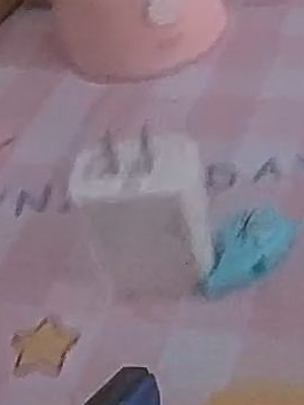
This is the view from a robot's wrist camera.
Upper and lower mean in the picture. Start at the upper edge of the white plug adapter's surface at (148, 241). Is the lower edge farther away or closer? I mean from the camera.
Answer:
Farther away.
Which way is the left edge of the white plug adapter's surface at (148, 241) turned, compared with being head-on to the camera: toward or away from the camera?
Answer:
Away.
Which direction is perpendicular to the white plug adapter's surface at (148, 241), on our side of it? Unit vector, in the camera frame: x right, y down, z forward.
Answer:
[-0.13, 0.67, -0.73]
